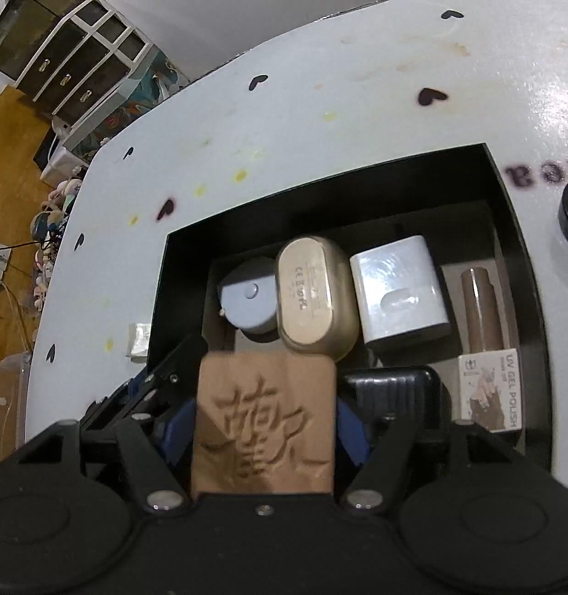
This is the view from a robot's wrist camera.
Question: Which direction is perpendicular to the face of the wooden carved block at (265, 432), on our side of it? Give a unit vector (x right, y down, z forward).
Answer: [-0.08, -0.56, -0.83]

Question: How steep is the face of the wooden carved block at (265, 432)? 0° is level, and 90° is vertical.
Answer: 27°

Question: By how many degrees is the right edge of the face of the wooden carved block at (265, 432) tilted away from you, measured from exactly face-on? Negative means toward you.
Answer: -7

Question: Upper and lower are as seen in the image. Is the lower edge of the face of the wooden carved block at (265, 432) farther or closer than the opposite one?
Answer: closer

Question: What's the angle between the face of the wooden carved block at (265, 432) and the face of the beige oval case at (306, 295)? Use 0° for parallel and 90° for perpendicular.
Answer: 27°

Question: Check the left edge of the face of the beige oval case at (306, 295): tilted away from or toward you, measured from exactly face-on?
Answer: away

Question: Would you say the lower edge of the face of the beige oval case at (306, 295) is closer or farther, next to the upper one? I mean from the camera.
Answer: closer

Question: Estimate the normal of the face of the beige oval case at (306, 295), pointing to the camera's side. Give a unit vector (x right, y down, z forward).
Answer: [-0.48, -0.31, -0.82]

